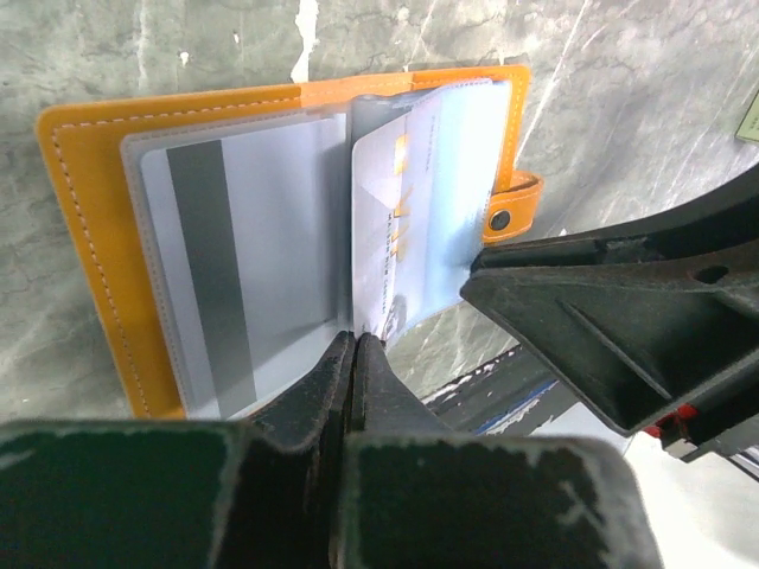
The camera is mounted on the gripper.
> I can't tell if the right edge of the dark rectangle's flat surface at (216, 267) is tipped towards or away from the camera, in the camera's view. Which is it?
away
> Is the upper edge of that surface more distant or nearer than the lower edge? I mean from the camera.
nearer
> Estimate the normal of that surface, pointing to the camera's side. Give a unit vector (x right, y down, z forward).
(0.65, 0.43, -0.62)
